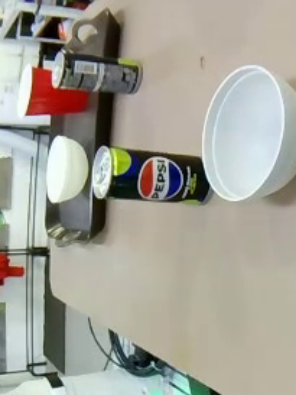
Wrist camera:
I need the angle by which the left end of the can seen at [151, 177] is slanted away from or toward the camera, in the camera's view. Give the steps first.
Ends: left [92, 171]; right [211, 185]
Axis, right to left (right, down, forward): [-0.91, -0.10, -0.39]
Result: toward by 24°
